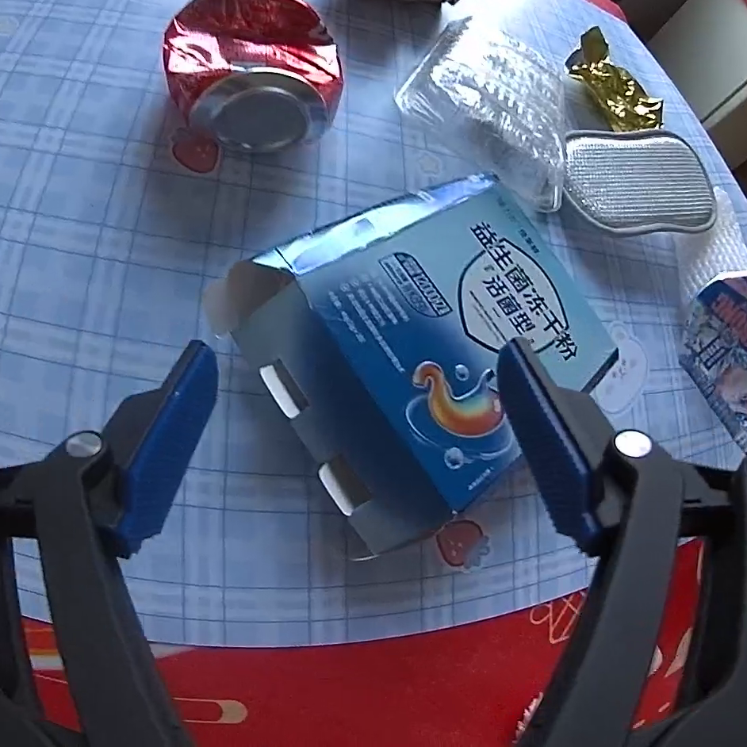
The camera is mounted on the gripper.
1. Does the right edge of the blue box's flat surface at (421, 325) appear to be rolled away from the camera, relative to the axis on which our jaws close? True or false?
True.
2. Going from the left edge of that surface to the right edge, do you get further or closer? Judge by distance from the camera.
Further.
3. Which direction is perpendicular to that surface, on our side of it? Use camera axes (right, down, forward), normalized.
[0.33, -0.27, -0.90]
